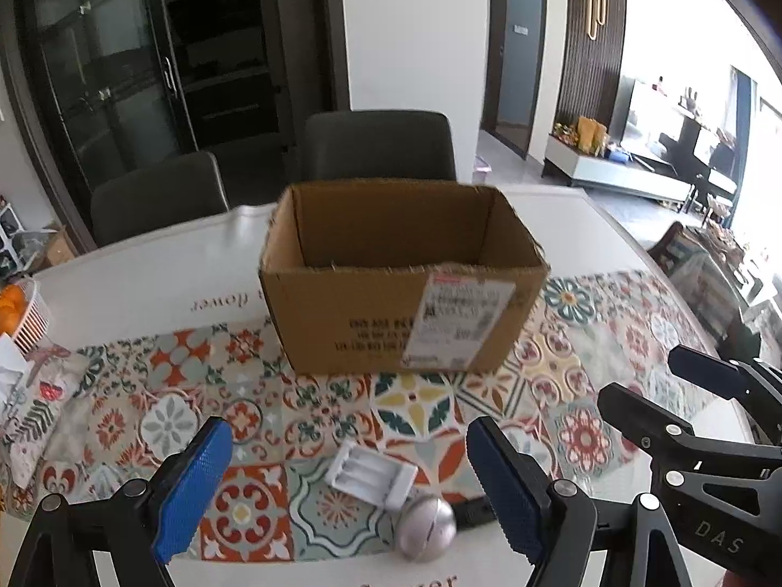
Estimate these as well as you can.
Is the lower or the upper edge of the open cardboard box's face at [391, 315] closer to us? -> The upper edge
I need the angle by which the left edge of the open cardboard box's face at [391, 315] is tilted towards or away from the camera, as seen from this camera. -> 4° towards the camera
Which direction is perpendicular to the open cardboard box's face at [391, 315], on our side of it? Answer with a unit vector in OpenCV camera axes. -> x=0.05, y=0.71, z=-0.70
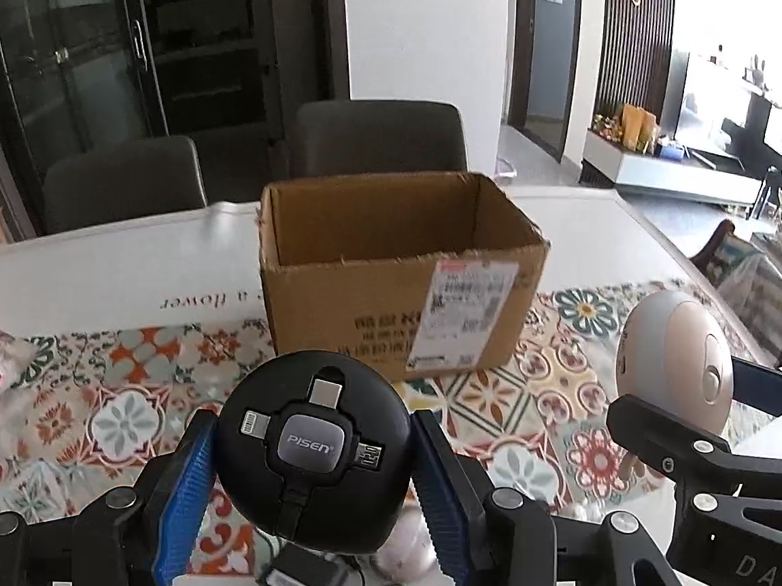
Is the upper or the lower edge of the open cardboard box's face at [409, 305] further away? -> The lower edge
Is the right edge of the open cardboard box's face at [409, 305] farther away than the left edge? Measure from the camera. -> Yes
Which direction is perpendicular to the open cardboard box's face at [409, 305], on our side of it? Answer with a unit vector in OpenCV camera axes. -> x=0.15, y=0.64, z=-0.75
